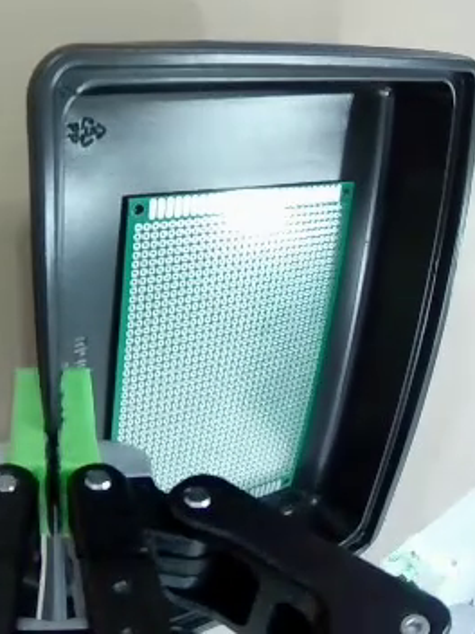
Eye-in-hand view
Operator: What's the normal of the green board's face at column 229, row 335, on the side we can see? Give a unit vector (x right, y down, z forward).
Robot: x=0.53, y=0.43, z=-0.73
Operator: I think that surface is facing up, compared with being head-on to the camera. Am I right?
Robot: no
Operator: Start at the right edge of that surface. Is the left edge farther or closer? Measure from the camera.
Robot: closer
